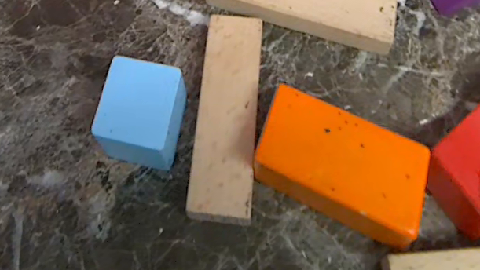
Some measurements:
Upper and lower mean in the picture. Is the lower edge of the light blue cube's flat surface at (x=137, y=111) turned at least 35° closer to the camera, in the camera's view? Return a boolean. False
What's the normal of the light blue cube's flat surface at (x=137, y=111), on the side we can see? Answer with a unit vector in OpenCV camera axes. (-0.02, -0.24, -0.97)
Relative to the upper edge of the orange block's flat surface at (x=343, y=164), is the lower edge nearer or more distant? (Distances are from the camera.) Nearer.
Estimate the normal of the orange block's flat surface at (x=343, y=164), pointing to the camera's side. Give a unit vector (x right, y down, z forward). (-0.04, -0.24, -0.97)
